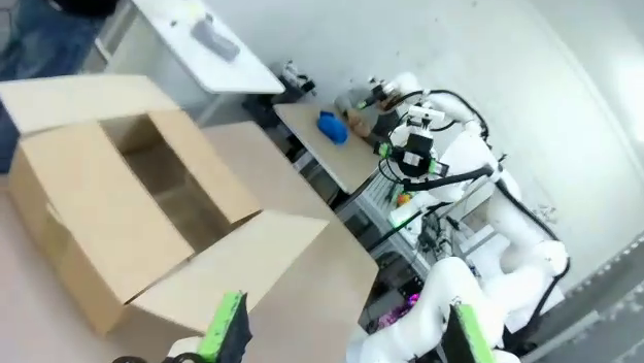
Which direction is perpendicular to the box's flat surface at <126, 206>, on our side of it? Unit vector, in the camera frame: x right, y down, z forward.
x=0.68, y=-0.62, z=-0.38
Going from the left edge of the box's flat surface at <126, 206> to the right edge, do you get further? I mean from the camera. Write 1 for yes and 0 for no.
1
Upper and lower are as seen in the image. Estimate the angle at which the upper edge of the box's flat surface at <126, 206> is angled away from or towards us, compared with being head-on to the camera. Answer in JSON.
{"direction": "away", "degrees": 40}
